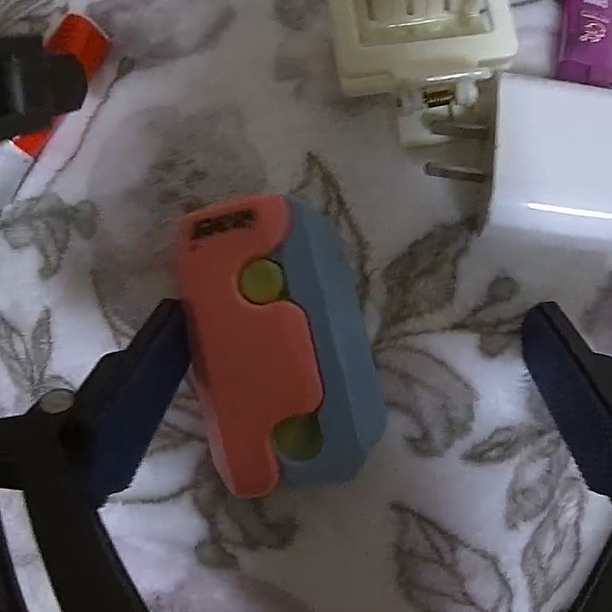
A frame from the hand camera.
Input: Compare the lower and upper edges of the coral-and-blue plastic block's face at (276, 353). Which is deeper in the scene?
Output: lower
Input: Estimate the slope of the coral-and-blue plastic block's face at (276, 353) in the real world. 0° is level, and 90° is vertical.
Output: 10°
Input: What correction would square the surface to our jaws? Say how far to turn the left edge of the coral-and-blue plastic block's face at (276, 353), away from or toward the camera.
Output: turn it toward the camera by 6°
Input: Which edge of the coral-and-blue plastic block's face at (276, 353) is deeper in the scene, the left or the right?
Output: left
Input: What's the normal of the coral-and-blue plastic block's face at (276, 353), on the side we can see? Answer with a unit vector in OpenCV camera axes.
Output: x=-0.20, y=0.07, z=-0.98
